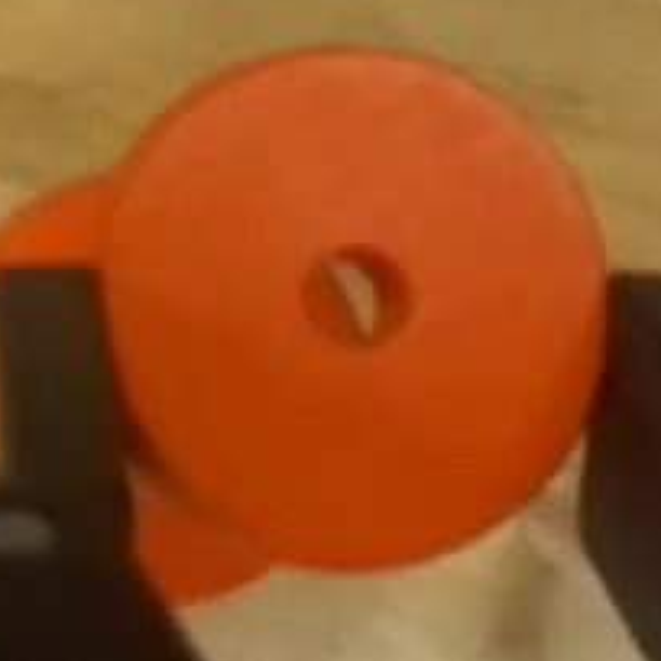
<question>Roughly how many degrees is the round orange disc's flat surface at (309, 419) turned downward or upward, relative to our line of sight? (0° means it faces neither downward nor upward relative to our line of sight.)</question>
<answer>Upward by 2°.</answer>
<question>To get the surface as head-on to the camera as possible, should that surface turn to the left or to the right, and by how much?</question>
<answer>Turn it to the left by 8°.</answer>
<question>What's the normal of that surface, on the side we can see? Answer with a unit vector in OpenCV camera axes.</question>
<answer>[0.15, -0.07, -0.99]</answer>
